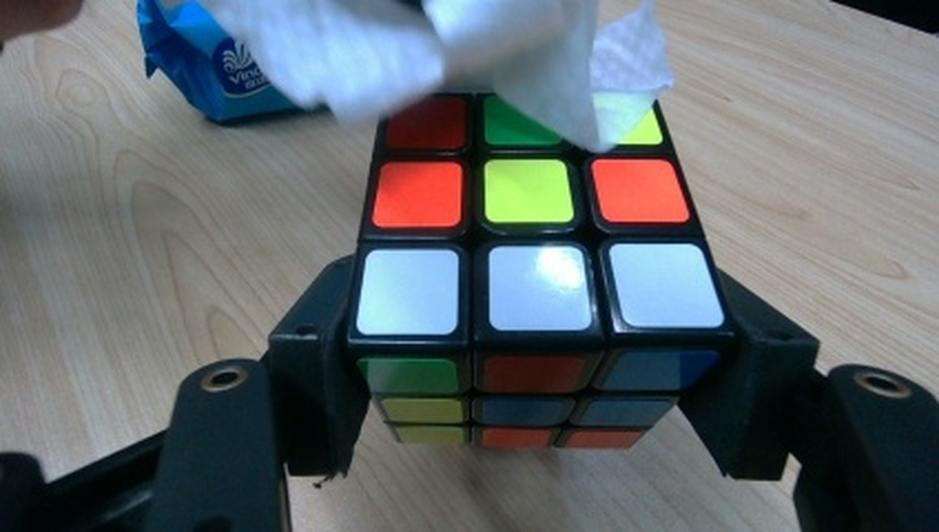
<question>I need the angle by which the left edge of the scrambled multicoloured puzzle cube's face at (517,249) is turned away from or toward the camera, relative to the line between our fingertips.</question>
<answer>2° away from the camera</answer>
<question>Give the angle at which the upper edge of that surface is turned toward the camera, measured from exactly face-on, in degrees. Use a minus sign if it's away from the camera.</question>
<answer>-35</answer>
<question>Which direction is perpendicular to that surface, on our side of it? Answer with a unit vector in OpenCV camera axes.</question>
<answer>x=-0.02, y=-0.55, z=-0.84</answer>
